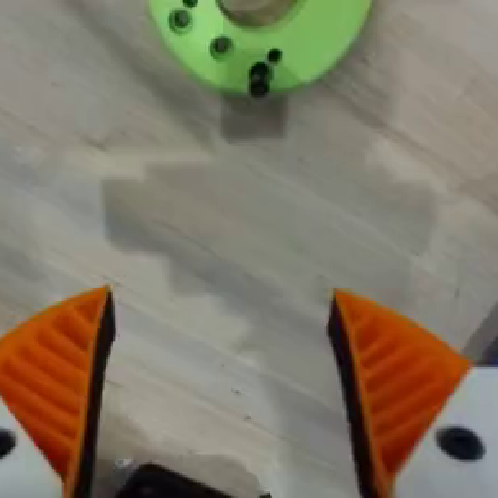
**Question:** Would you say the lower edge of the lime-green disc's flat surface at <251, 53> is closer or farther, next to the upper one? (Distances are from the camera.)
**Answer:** Farther.

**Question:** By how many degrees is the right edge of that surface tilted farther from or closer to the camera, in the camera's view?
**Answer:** Farther from the camera by 3 deg.

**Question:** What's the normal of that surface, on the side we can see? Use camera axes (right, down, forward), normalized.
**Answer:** (0.04, 0.45, -0.89)

